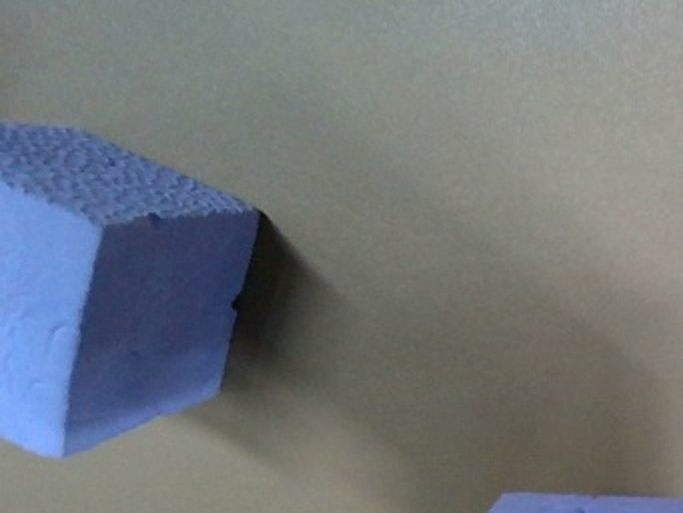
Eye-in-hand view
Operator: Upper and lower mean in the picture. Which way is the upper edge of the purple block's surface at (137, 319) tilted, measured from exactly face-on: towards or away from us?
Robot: towards us
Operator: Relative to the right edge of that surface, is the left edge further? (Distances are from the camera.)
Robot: no
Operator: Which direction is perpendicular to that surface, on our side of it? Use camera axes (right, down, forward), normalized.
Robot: (0.84, 0.37, -0.40)
